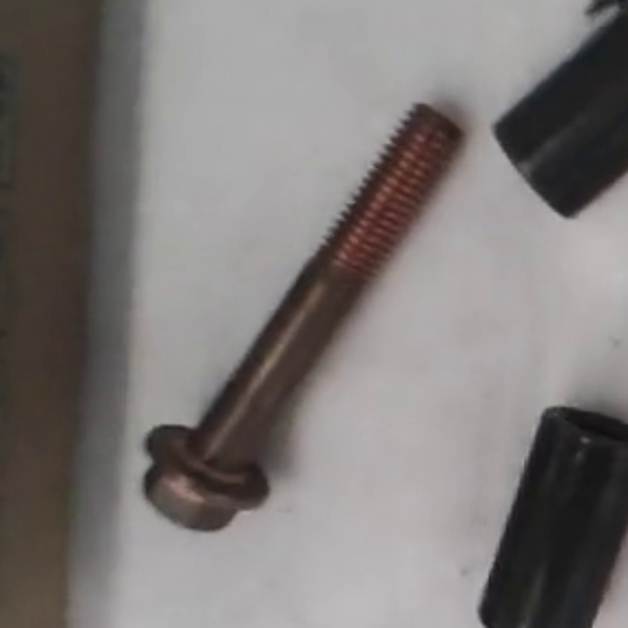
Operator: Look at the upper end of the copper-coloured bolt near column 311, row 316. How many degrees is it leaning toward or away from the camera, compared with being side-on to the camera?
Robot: 15° toward.
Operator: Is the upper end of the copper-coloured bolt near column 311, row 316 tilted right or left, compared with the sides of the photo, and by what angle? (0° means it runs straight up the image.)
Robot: 34° right.
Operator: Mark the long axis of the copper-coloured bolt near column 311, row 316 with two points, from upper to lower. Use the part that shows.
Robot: column 445, row 117 and column 172, row 519
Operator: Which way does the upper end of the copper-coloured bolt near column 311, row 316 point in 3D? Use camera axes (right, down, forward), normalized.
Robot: [0.54, -0.81, -0.24]
